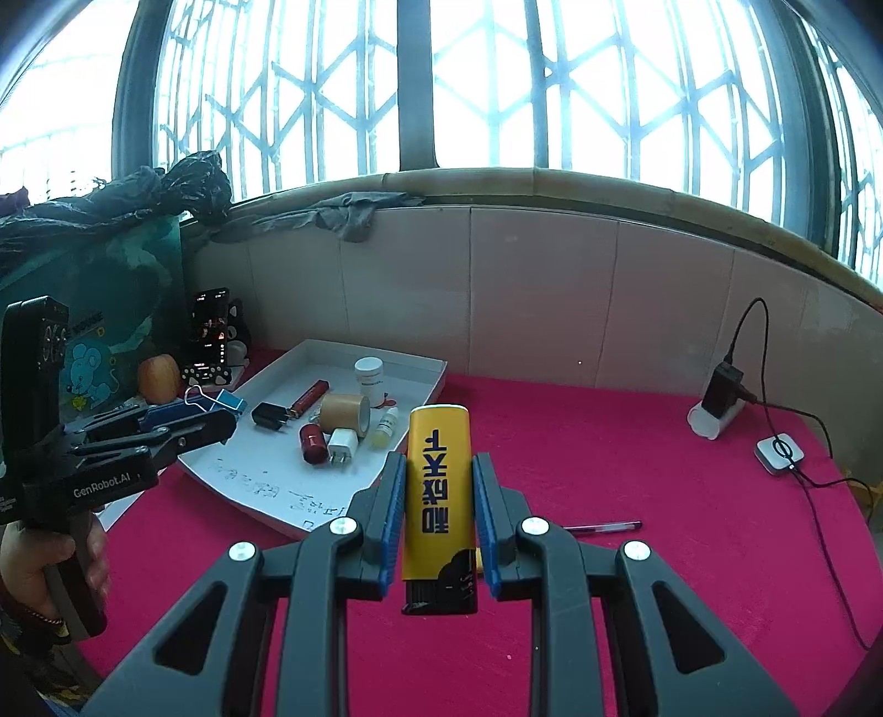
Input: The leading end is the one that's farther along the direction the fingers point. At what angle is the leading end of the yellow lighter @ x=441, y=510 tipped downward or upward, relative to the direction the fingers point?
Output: Up by 39°.
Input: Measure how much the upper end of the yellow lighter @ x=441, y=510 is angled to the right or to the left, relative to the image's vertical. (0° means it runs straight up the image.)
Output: Left by 1°.
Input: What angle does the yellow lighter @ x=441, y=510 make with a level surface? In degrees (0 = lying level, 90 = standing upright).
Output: 22°.
